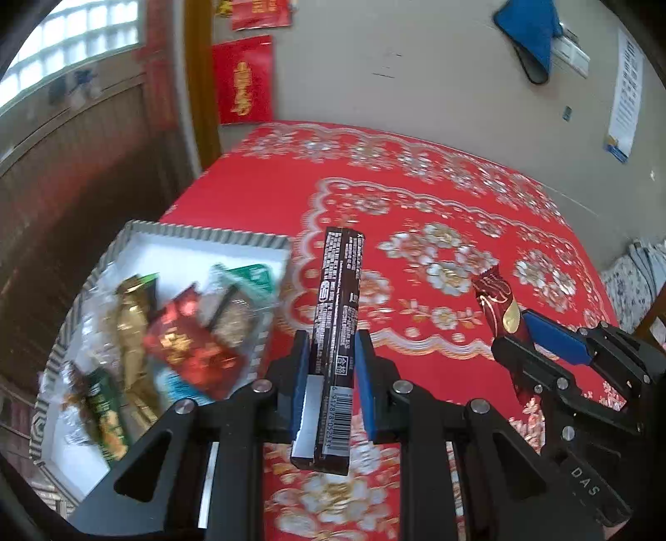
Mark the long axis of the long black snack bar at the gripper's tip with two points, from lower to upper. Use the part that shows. (319,472) and (345,228)
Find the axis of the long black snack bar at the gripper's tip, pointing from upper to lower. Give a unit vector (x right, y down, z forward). (-0.10, 0.81, -0.58)
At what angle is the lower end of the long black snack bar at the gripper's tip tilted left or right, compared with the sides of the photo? left by 6°
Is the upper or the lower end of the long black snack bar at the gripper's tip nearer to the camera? lower
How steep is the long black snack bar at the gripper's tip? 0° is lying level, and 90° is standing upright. 5°
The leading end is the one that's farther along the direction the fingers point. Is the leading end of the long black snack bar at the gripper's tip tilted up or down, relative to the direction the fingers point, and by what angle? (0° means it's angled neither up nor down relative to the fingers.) up by 40°
